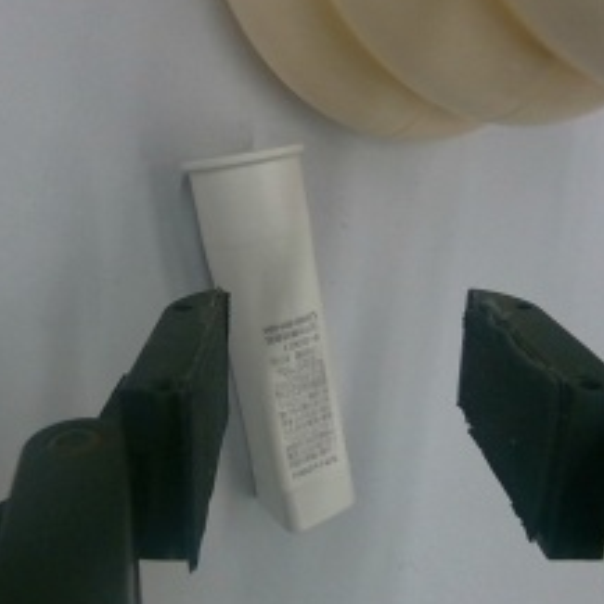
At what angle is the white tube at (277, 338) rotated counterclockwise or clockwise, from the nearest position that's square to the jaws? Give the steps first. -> Ends: upper (250, 153); lower (305, 529)
Axis, lower to upper (right, down, forward): [-0.12, -0.95, -0.30]
Fingers: [-0.02, -0.31, 0.95]
Result: counterclockwise by 8 degrees
